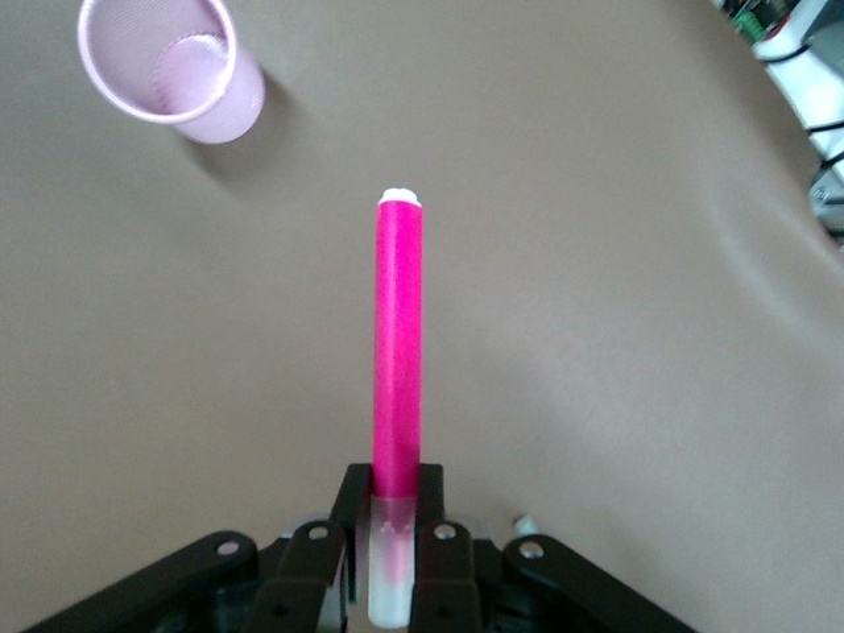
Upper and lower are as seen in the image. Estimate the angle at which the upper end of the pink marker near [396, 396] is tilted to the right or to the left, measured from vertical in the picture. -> 1° to the right.
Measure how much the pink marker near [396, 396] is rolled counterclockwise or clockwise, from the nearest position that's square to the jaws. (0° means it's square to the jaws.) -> 2° clockwise.
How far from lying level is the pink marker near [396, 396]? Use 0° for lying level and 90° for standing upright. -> 16°.
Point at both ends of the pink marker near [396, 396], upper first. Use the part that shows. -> [401, 189] and [391, 627]
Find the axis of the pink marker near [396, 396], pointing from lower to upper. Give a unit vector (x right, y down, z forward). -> [0.02, -0.99, 0.11]
